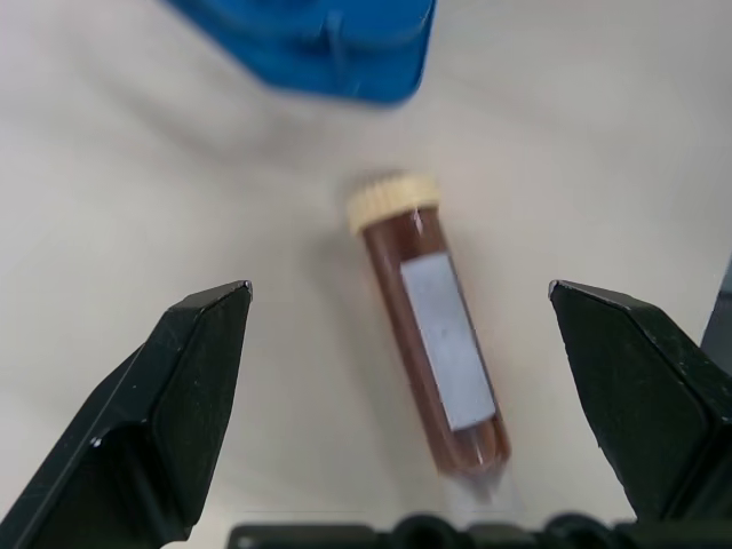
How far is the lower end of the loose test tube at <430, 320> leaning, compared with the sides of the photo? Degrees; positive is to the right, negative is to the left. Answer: 18
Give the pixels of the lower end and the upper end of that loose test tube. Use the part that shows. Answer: <478, 473> and <385, 179>
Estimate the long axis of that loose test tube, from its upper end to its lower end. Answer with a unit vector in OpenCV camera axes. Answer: (0.29, 0.95, -0.14)
